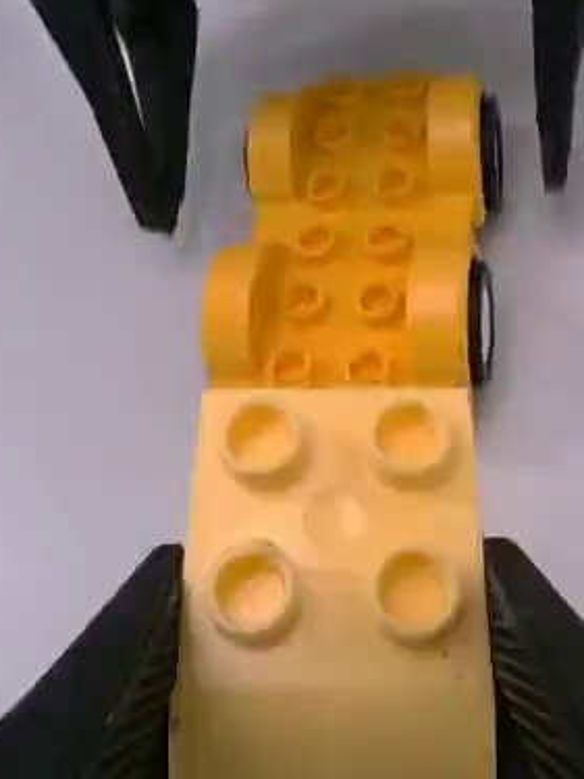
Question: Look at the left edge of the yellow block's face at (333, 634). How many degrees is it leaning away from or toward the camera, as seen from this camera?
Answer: away from the camera by 3°

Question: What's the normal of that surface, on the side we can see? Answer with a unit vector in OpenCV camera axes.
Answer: x=-0.10, y=-0.31, z=-0.94

